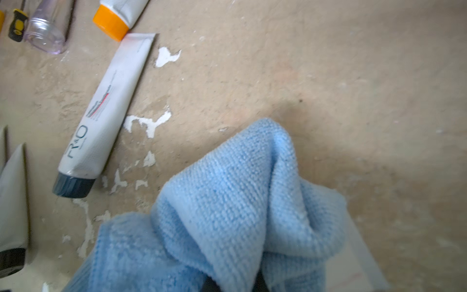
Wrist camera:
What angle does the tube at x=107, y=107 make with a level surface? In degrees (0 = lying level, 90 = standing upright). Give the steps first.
Ends: upper x=143, y=25; lower x=68, y=197
Axis, lower to upper (right, down, forward): x=0.30, y=-0.94, z=0.17
Up: x=-0.34, y=-0.14, z=-0.93
Result: 7°
